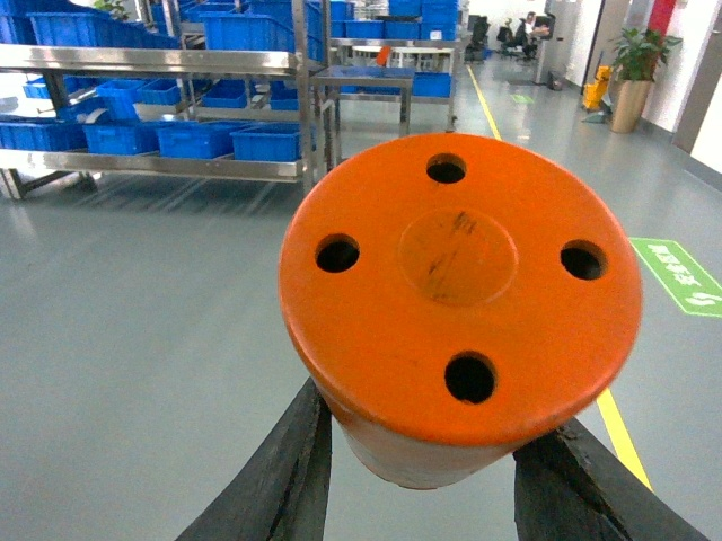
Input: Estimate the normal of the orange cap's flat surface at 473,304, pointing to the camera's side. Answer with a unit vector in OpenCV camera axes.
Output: (-0.03, -0.08, -1.00)
